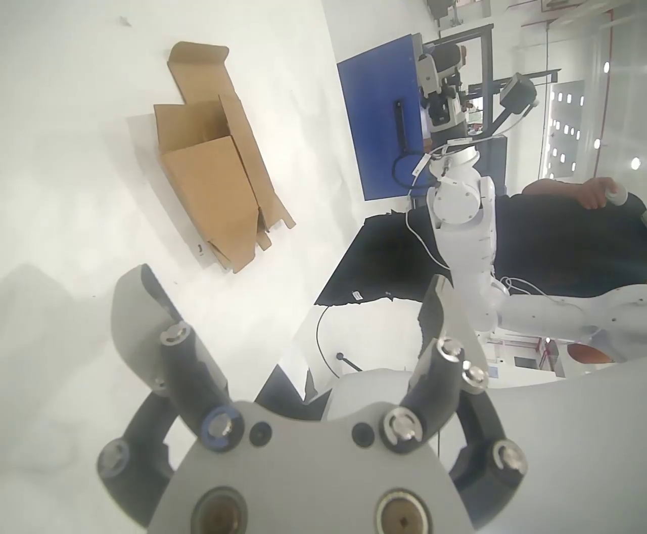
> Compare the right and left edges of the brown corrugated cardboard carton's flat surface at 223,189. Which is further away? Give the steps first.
Normal (right, down, forward): [0.88, 0.06, -0.47]
Result: The right edge.
